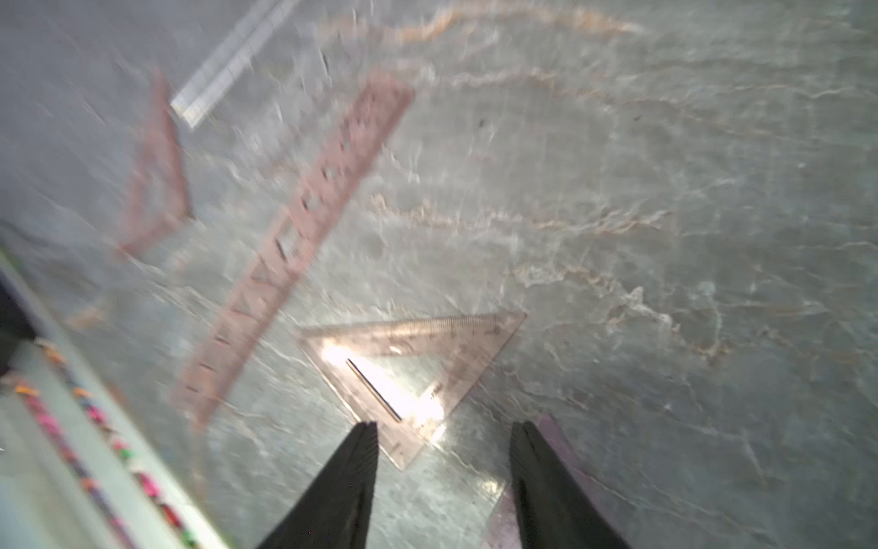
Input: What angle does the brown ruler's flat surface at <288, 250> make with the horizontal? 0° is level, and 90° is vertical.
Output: 0 deg
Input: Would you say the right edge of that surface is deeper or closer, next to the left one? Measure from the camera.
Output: closer
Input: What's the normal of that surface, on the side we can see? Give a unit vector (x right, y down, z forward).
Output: [-0.24, -0.12, -0.96]
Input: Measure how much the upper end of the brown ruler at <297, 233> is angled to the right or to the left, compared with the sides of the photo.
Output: right by 32 deg
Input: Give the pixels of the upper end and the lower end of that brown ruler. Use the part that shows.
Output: <397, 75> and <179, 420>
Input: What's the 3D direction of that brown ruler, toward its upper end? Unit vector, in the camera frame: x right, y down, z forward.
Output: [0.57, -0.82, -0.04]
